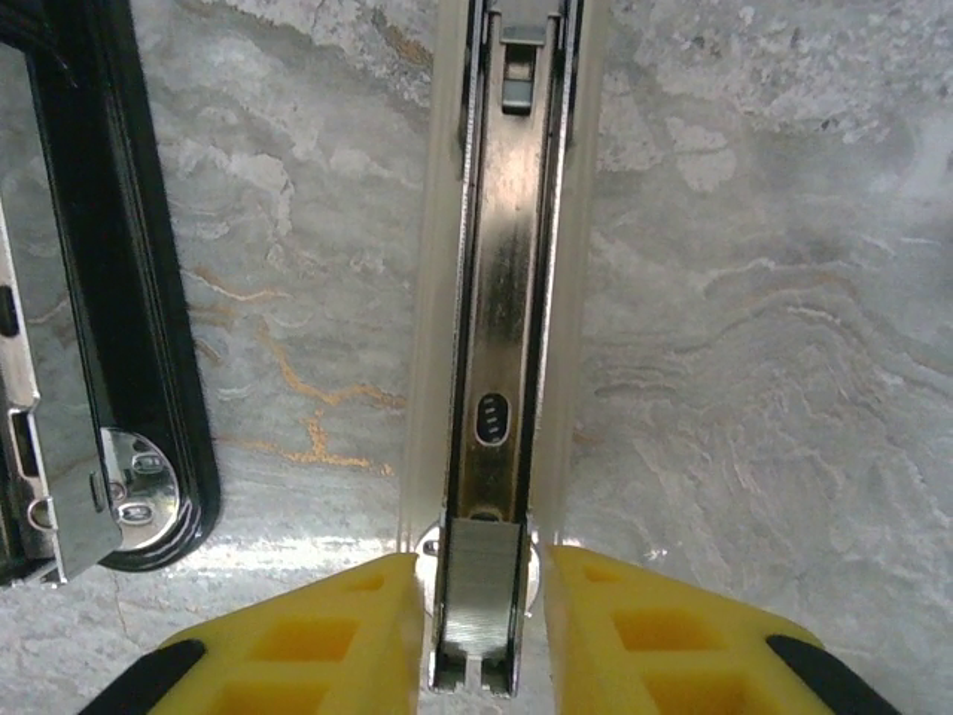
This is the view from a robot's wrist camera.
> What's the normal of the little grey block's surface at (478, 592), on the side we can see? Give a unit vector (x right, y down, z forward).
(-0.05, 0.08, -1.00)
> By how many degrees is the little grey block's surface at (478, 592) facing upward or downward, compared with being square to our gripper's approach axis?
21 deg up
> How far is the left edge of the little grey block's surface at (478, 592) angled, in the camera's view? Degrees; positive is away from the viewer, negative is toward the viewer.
3
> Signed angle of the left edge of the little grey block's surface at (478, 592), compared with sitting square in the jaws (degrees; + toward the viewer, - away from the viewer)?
-2
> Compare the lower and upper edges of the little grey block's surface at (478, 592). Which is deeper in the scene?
lower
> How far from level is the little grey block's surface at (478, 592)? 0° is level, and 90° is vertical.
5 deg
